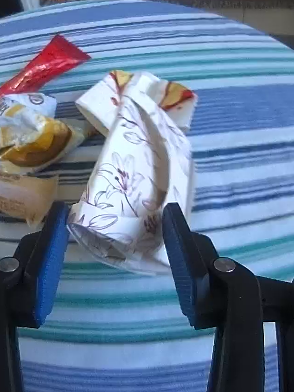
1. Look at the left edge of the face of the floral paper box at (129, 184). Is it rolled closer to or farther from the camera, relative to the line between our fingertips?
closer
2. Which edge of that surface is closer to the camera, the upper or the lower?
lower
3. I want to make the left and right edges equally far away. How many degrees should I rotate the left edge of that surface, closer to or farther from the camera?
turn it 23 degrees farther from the camera
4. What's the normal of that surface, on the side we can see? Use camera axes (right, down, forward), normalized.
x=0.41, y=-0.35, z=-0.84
